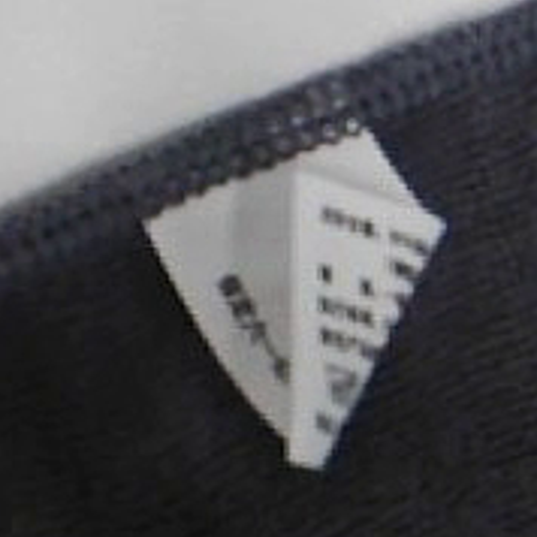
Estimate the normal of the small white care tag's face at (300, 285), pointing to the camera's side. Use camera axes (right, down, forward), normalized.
(0.47, 0.03, -0.88)
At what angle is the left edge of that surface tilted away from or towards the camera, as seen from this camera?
29° towards the camera.
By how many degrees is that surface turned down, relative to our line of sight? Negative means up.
3
